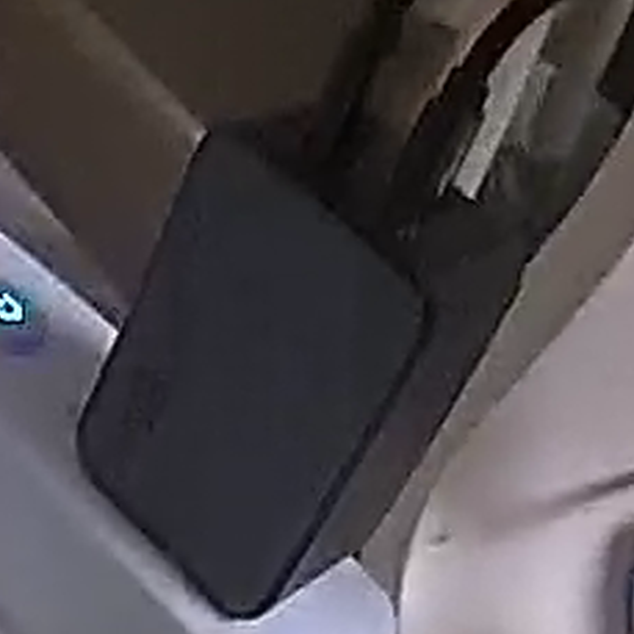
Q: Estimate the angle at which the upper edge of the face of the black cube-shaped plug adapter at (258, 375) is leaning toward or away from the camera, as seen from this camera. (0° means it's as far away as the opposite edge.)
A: toward the camera by 18°
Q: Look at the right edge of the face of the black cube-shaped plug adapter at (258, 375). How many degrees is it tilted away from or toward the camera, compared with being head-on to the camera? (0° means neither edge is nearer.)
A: toward the camera by 31°
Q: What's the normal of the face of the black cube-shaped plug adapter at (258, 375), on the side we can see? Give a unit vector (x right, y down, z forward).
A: [-0.46, 0.25, -0.85]
